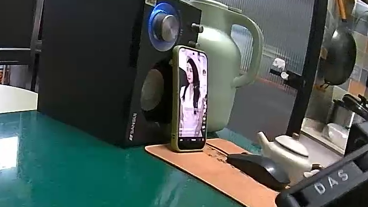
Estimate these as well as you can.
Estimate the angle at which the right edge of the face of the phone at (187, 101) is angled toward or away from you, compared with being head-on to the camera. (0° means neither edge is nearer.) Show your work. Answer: Normal (right, down, forward): (0.78, 0.06, -0.62)
Result: 52° away
